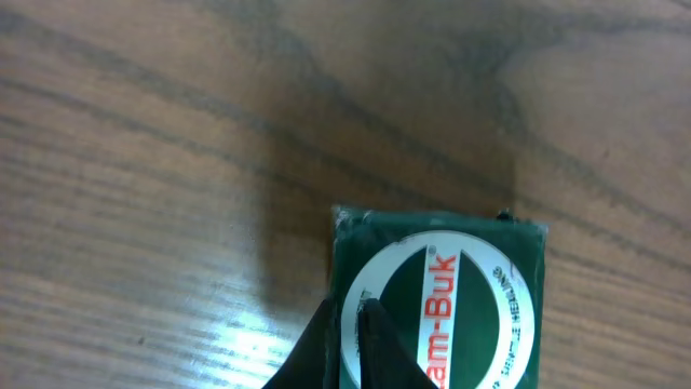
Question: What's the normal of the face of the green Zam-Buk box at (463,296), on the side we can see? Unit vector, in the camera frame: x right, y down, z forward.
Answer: (0.05, -0.03, -1.00)

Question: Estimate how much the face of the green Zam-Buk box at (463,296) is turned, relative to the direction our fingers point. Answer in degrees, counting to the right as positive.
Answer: 4

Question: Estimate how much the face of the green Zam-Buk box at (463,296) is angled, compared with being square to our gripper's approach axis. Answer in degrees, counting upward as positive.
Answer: 28

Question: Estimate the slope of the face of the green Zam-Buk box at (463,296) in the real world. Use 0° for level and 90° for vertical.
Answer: 4°

